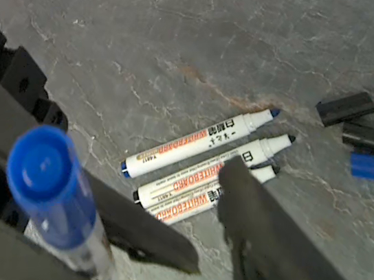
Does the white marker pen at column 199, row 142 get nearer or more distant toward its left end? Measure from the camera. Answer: more distant
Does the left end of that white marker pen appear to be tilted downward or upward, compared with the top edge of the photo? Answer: downward
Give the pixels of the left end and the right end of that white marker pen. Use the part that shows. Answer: column 121, row 172 and column 280, row 111
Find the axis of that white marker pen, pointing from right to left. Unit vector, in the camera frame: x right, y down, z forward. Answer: (-0.92, 0.35, 0.20)
